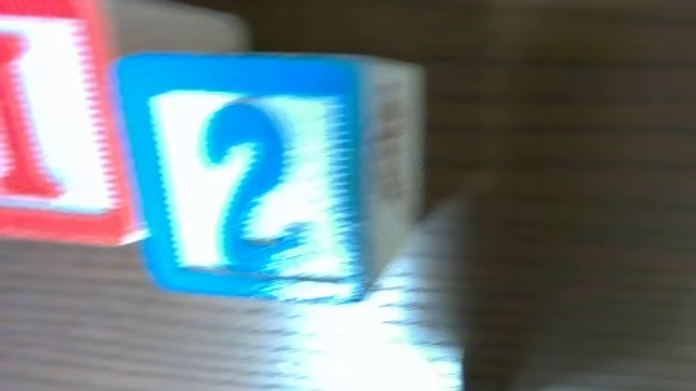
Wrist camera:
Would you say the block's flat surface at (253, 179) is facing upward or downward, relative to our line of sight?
downward
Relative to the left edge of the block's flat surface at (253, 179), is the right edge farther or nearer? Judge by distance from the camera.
nearer
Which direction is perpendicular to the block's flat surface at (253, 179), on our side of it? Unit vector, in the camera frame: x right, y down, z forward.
[-0.34, 0.22, -0.91]
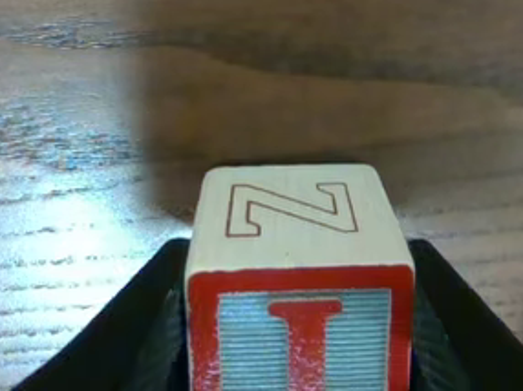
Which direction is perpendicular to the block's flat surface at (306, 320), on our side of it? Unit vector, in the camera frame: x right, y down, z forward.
[0.02, 0.42, -0.91]
